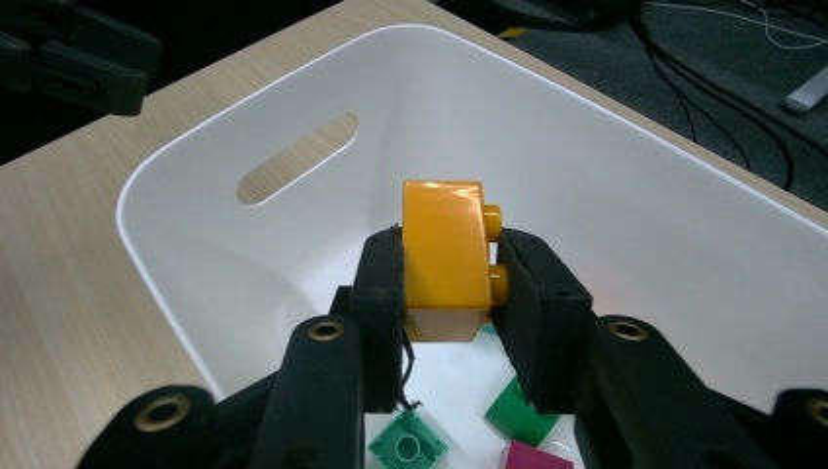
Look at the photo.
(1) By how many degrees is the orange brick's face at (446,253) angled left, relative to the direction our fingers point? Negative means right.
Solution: 1
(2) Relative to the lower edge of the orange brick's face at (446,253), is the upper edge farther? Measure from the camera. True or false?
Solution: True.
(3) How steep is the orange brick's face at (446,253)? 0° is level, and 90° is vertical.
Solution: 12 degrees.
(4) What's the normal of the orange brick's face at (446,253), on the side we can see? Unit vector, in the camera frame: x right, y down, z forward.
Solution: [-0.01, -0.37, -0.93]
